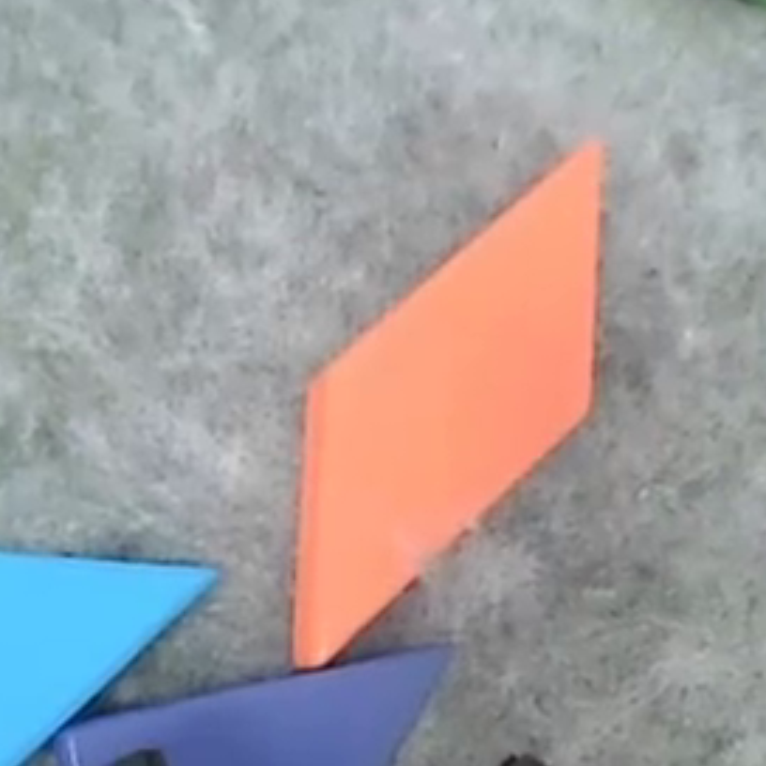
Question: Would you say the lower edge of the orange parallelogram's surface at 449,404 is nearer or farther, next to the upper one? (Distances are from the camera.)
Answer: Nearer

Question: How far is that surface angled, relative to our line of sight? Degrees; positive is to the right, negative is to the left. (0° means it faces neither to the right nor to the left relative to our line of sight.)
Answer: 22

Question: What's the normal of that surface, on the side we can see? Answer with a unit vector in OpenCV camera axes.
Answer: [0.33, -0.21, -0.92]

